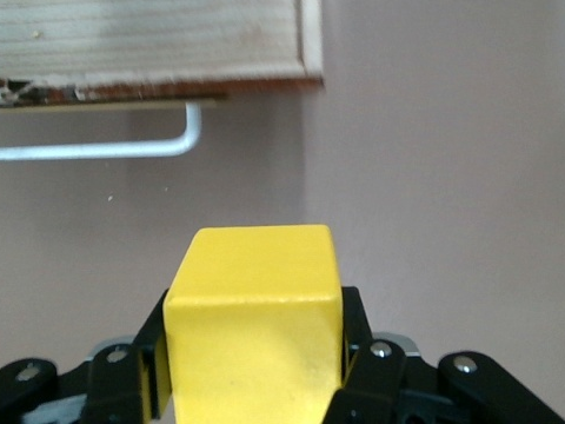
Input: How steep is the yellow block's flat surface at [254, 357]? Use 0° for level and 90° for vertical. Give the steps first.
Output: Normal (right, down, forward): [0.00, 0.30, -0.95]
Up: [-0.03, 0.13, -0.99]
Result: 10 degrees
